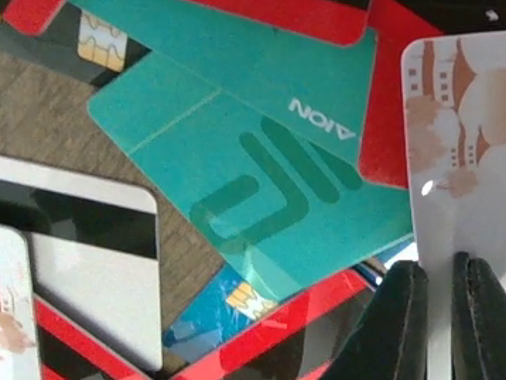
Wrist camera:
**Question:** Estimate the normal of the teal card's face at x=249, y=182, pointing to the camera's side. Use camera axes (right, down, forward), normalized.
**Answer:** (-0.36, 0.55, -0.75)

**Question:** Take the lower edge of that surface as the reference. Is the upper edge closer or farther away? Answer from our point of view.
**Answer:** closer

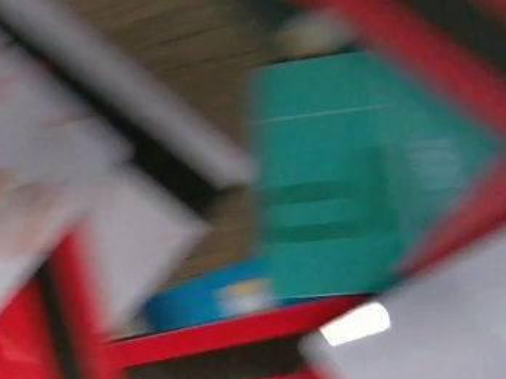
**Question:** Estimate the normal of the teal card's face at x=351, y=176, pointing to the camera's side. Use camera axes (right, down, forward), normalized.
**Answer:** (0.12, 0.06, -0.99)

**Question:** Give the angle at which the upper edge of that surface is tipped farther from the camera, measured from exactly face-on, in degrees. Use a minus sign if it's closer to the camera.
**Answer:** -3

